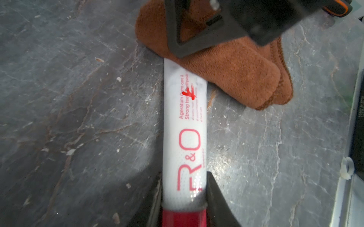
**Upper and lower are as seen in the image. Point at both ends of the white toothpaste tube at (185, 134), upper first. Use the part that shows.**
(185, 57) and (185, 226)

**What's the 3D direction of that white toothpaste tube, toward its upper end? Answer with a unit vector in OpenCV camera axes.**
(0.01, -0.89, 0.45)

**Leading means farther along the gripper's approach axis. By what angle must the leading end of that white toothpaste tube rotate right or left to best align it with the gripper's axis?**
Turn it 1° left

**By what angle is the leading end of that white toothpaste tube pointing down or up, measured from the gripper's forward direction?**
35° up

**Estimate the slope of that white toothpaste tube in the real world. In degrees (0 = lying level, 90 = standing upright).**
8°

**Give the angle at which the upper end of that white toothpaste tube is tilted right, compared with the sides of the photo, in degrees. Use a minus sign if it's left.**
0

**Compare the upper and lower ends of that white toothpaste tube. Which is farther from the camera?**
The upper end

